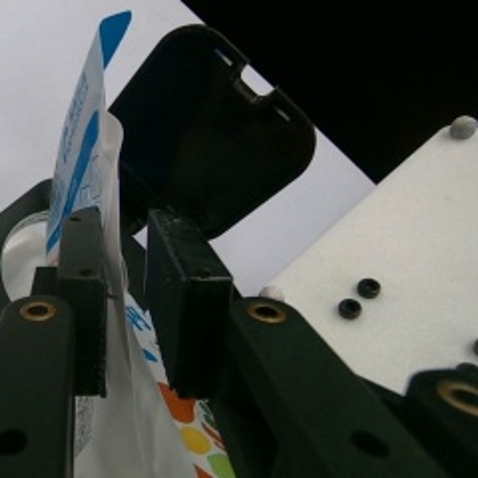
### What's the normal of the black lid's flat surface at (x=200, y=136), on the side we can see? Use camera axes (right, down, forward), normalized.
[-0.22, 0.46, -0.86]

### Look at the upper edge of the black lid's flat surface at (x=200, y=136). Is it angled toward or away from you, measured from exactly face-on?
Toward

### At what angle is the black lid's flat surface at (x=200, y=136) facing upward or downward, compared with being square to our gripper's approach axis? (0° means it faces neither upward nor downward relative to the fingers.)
15 degrees down

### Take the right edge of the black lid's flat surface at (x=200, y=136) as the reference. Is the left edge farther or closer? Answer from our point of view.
Farther

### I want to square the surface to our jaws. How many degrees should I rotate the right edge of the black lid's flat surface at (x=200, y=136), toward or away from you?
Turn it 30 degrees away from me

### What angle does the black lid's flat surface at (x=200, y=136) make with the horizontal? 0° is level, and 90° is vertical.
76 degrees

